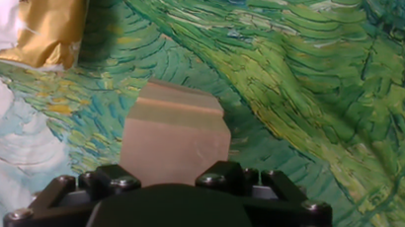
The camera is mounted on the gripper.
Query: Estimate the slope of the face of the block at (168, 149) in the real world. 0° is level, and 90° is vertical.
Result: 2 degrees.
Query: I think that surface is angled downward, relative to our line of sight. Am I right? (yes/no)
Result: Yes.
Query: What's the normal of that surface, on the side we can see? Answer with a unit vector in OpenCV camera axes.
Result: [0.06, 0.13, -0.99]
